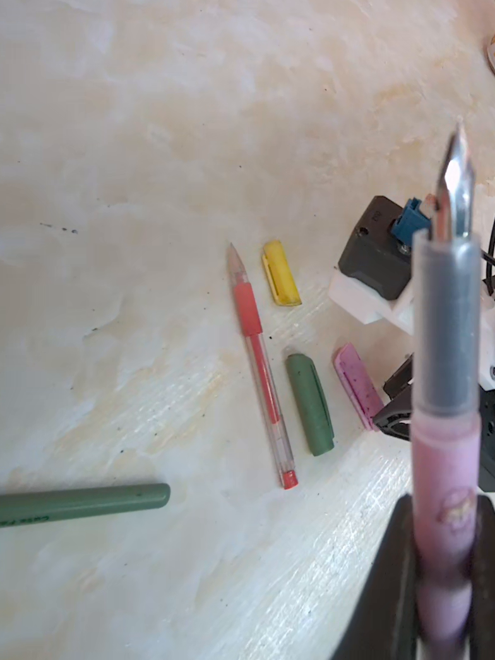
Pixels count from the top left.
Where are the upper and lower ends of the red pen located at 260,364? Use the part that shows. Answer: 230,244 and 291,488
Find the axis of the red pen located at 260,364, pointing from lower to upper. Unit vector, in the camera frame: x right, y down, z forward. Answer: [-0.26, -0.96, 0.10]
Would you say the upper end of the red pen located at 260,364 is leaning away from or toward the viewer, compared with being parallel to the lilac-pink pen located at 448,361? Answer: away from the viewer
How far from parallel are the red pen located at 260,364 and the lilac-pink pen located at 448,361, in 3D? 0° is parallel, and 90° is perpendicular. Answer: 29°
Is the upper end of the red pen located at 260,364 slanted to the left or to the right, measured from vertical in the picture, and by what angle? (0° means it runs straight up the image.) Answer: 14° to the left
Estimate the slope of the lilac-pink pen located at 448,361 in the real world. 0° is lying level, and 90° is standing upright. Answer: 31°
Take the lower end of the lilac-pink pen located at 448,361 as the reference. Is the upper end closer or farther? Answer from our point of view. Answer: closer
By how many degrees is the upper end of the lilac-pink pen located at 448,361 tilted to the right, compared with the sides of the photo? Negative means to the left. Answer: 1
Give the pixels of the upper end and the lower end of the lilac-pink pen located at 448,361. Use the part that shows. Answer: 453,123 and 441,657
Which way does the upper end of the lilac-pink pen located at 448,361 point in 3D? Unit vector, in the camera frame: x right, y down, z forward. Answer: [-0.12, -0.92, -0.37]
